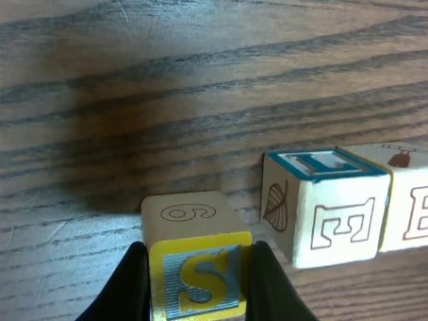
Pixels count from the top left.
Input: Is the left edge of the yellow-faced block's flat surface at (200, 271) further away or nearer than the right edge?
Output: Nearer.
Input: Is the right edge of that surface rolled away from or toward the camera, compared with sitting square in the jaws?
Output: Away from the camera.
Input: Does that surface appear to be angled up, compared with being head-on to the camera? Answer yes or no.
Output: No.
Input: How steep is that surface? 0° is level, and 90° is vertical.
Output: 7 degrees.
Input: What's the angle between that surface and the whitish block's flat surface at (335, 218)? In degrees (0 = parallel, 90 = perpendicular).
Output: 6 degrees.
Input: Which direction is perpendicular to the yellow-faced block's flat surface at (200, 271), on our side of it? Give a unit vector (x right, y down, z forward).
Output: [0.23, 0.19, -0.96]
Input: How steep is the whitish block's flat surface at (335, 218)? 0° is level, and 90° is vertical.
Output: 2 degrees.
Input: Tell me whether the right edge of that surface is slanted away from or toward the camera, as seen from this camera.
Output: Away from the camera.
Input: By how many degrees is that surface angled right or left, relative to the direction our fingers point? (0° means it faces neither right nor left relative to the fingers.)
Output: 11 degrees right.
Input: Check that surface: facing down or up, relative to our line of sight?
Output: Down.
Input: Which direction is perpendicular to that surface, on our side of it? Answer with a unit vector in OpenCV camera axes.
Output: [0.24, 0.28, -0.93]
